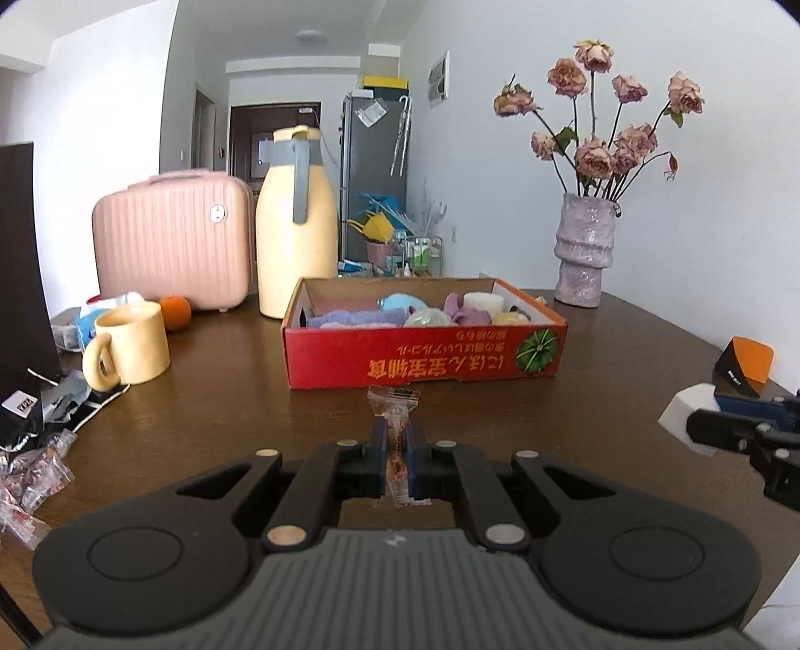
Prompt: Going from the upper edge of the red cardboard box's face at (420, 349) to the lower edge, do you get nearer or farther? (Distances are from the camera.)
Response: Farther

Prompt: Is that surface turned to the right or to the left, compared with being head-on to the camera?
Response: Right

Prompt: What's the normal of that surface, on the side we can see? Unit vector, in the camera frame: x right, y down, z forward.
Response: x=0.17, y=0.37, z=-0.91

